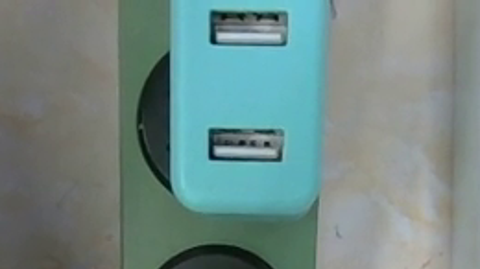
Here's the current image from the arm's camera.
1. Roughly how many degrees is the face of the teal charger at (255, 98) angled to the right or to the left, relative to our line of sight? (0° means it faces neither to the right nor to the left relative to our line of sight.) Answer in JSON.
{"direction": "left", "degrees": 1}
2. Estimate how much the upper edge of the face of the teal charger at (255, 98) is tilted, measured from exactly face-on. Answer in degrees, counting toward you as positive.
-8
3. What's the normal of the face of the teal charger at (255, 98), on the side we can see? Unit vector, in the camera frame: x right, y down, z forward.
(-0.04, -0.09, -0.99)
